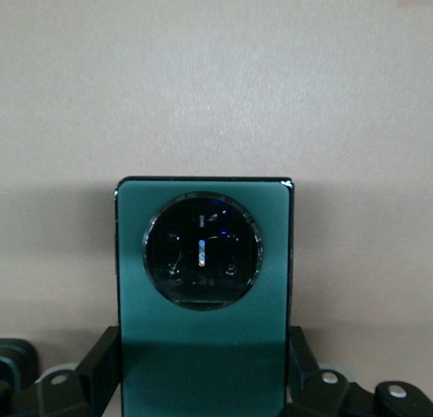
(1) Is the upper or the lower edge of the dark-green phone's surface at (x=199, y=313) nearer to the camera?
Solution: upper
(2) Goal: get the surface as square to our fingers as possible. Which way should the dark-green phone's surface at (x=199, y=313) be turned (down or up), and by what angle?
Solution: turn it up by 3 deg
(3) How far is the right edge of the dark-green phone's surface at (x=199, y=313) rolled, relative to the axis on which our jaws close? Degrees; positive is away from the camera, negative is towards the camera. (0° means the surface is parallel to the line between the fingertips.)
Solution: -1
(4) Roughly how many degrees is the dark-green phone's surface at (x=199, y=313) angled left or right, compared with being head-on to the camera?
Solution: left by 6 deg
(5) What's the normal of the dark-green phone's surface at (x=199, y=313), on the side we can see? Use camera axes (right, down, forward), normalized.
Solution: x=-0.04, y=0.12, z=-0.99
